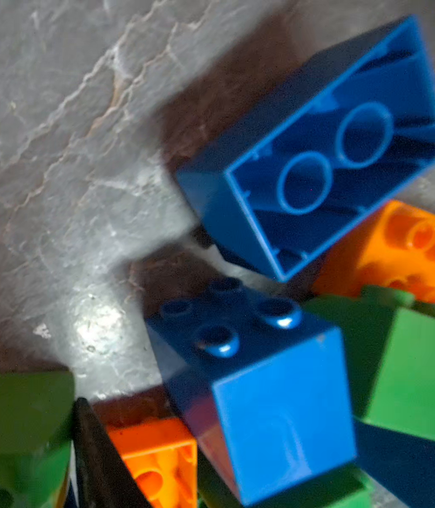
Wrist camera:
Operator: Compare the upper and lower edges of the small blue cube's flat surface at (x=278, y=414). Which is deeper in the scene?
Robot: the lower edge
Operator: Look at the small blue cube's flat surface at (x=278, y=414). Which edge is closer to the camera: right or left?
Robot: the left edge
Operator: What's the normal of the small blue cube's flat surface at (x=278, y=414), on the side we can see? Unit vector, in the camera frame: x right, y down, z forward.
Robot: (0.60, 0.22, -0.77)
